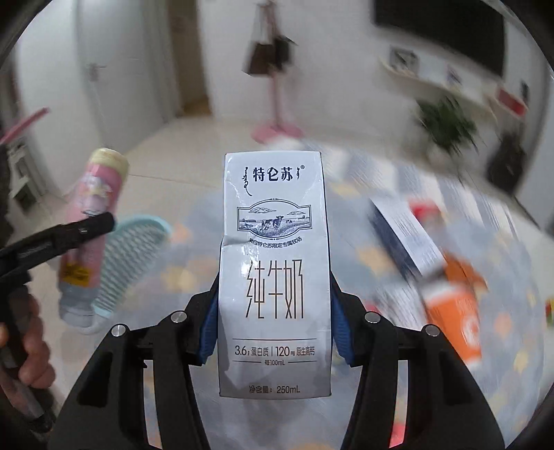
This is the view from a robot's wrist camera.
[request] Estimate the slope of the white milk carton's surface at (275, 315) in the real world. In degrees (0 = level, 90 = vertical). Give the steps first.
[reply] Normal (right, down, forward): x=-0.01, y=-0.36, z=-0.93
Up: x=-0.03, y=-0.69, z=-0.73
Result: 22 degrees
